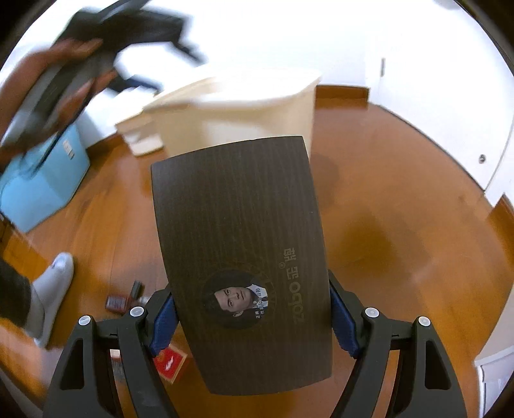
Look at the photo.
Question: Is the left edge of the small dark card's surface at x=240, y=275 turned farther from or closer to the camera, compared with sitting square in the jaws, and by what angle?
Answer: 4° closer to the camera

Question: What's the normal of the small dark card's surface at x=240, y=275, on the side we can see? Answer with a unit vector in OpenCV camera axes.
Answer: (0.08, -0.10, -0.99)

